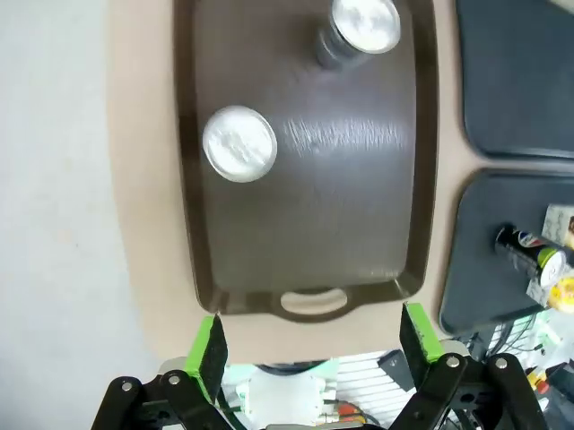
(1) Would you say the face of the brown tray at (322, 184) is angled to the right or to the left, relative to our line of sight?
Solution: right
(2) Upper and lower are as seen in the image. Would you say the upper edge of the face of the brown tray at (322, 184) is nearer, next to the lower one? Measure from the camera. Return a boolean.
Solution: true
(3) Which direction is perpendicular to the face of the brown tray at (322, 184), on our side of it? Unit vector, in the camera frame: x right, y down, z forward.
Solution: (0.09, 0.30, -0.95)
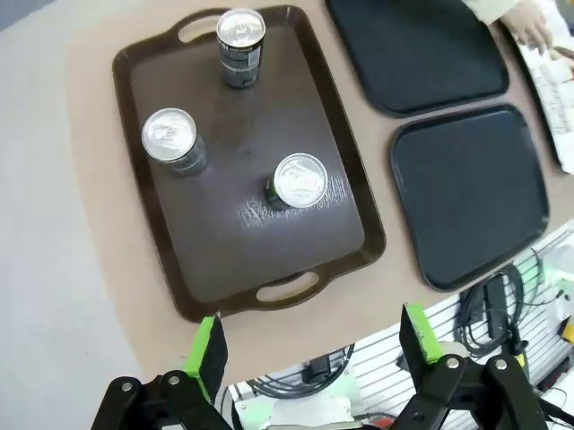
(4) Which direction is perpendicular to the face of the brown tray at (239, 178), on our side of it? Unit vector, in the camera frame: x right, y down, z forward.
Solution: (0.15, -0.01, -0.99)
